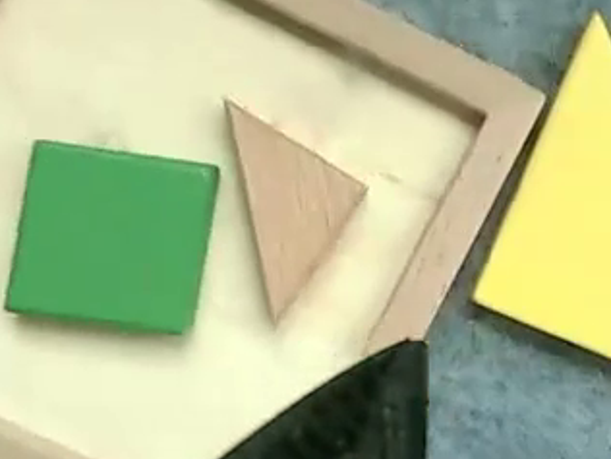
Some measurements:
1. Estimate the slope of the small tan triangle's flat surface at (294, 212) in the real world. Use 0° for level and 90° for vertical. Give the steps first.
Normal (right, down, forward): x=-0.07, y=0.01, z=-1.00
Up: x=-0.09, y=-0.02, z=-1.00
Result: 2 degrees
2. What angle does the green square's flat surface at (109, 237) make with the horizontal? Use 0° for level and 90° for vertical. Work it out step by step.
Normal (right, down, forward): x=-0.07, y=0.00, z=-1.00
Up: x=-0.09, y=-0.02, z=-1.00
Result: 2 degrees
